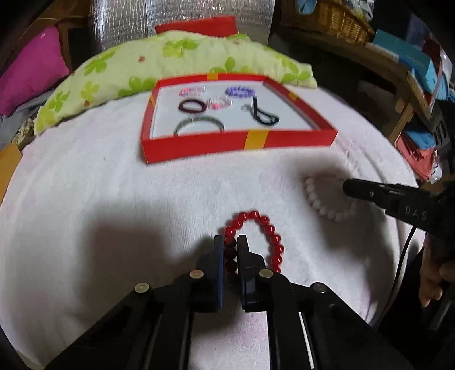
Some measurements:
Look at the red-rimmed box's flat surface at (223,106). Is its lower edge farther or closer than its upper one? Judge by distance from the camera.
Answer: Closer
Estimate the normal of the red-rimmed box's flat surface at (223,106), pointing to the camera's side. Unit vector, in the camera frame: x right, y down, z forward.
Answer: x=0.08, y=-0.63, z=-0.77
